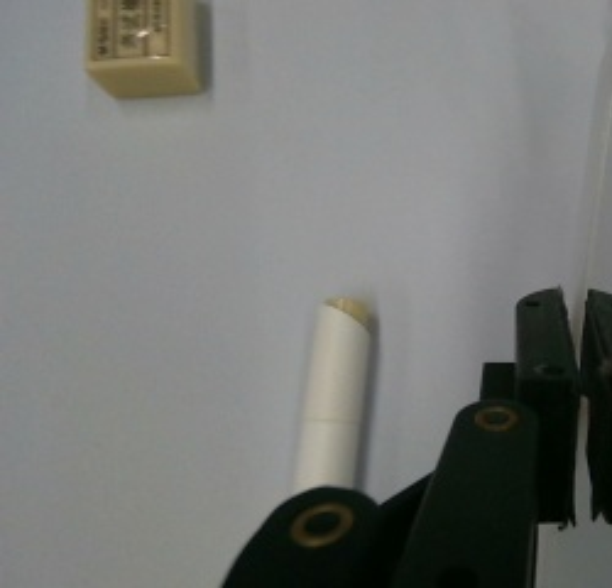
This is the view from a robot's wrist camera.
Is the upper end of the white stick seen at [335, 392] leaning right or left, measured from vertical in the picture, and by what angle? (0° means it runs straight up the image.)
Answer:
right by 7°
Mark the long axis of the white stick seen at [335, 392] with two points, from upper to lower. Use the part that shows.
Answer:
[346, 299] and [323, 491]
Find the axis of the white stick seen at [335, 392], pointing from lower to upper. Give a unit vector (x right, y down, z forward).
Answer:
[0.12, -0.99, 0.10]
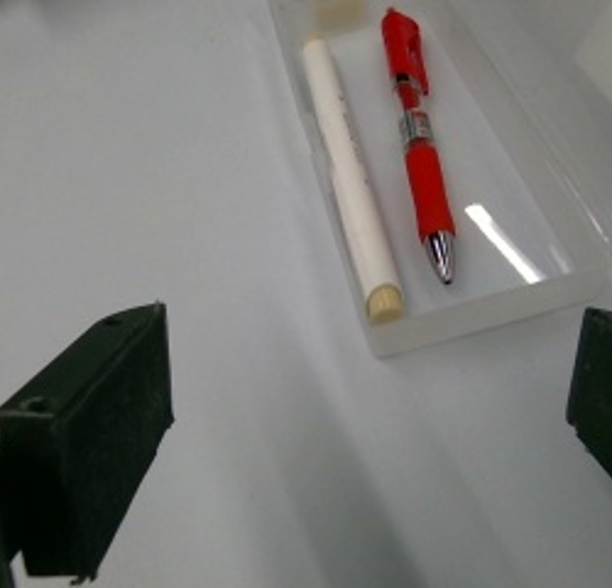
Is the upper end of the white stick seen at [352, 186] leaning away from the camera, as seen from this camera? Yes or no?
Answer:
yes
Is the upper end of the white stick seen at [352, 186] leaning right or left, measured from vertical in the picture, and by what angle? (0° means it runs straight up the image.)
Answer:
left by 15°
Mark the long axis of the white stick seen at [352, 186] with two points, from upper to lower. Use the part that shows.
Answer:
[311, 39] and [389, 321]
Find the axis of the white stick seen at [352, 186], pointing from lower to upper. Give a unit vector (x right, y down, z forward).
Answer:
[-0.15, -0.82, 0.56]
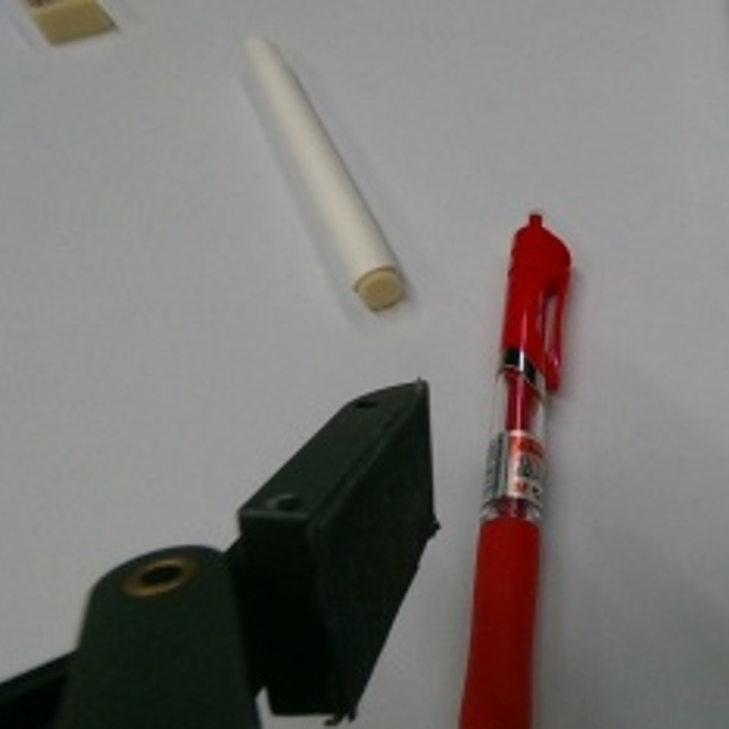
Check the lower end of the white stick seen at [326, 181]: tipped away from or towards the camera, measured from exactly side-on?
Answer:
towards the camera
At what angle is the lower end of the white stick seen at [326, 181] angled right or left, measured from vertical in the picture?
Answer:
right by 27°
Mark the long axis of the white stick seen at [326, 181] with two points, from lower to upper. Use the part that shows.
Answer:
[390, 305] and [252, 38]
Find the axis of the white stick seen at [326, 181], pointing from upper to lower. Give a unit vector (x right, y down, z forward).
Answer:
[0.29, 0.67, -0.69]
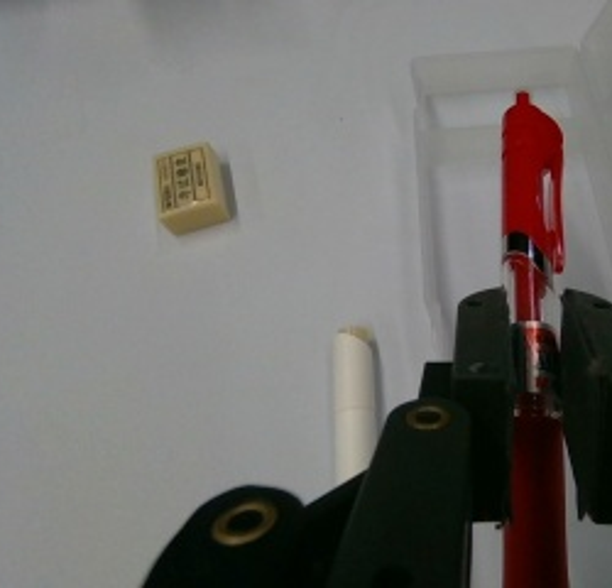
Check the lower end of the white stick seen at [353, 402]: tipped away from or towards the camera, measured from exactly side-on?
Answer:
towards the camera
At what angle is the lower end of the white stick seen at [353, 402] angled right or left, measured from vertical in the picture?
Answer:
right by 1°
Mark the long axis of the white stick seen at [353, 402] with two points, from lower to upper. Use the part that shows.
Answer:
[355, 480] and [351, 327]
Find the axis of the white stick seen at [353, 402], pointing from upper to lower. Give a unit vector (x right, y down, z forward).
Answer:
[-0.01, 0.92, -0.39]
